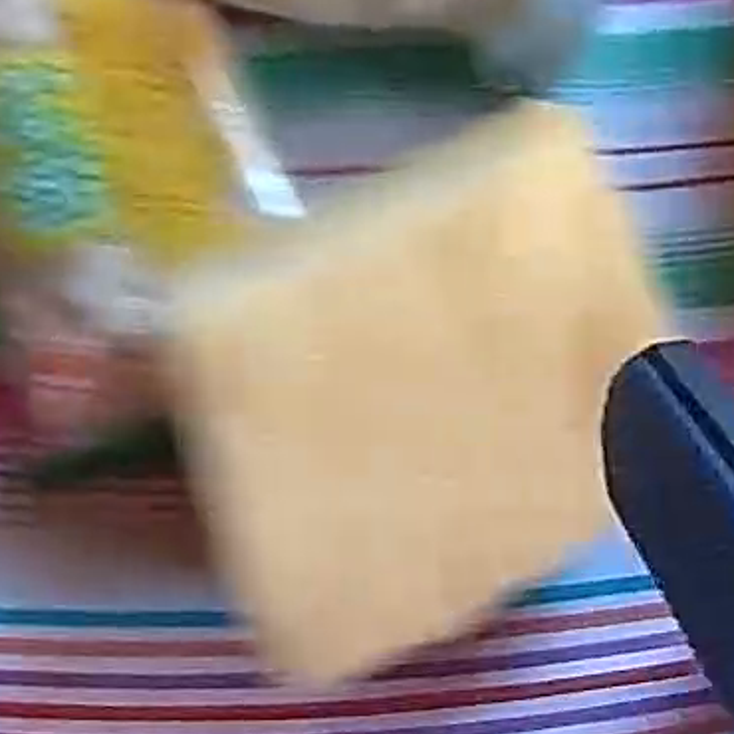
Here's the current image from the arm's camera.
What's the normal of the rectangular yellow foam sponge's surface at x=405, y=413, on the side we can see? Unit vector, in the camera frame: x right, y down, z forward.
[0.22, 0.09, -0.97]
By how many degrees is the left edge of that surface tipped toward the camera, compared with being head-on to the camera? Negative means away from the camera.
15
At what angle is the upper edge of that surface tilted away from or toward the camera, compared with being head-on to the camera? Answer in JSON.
{"direction": "toward", "degrees": 8}
